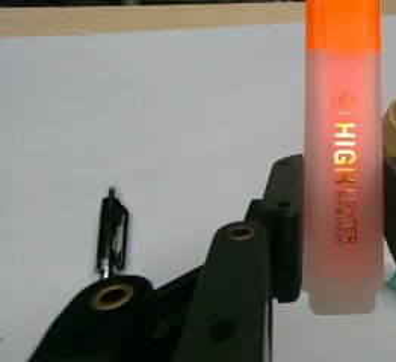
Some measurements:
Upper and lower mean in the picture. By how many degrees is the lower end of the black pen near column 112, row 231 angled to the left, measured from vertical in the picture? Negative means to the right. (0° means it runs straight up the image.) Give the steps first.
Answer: Ends: lower column 111, row 277; upper column 113, row 186
Result: 1
